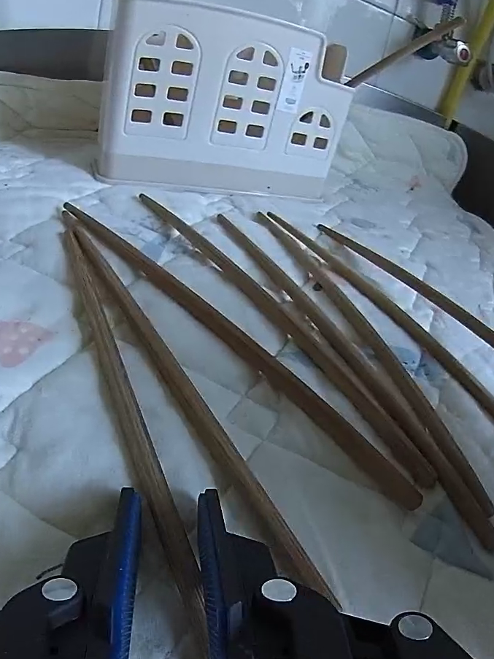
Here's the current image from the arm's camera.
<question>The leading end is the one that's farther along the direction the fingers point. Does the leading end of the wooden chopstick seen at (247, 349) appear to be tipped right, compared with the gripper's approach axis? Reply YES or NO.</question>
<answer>NO</answer>
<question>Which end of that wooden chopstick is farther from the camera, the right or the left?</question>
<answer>The left end.</answer>
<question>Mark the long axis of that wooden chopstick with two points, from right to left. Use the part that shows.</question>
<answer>(419, 504) and (65, 205)</answer>
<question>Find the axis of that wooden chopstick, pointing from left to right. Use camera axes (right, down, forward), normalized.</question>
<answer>x=0.70, y=0.57, z=-0.43</answer>
